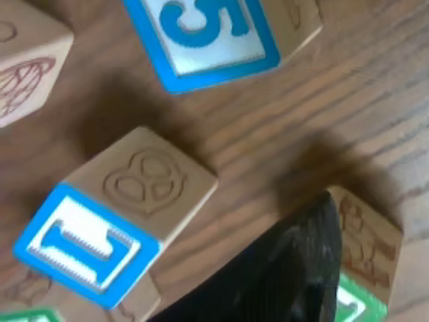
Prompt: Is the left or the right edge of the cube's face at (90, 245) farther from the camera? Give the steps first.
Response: Normal (right, down, forward): [-0.44, 0.49, -0.75]
Result: Left.

